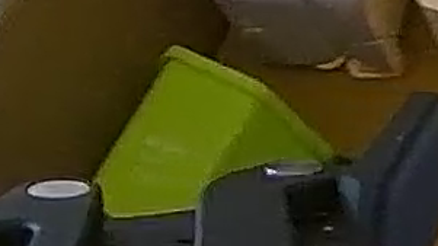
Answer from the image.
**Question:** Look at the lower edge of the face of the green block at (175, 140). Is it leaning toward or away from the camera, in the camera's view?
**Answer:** Toward.

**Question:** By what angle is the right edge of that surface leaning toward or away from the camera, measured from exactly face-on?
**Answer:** Toward by 24°.

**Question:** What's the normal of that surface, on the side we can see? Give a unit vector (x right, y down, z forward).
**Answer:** [-0.34, -0.36, -0.87]

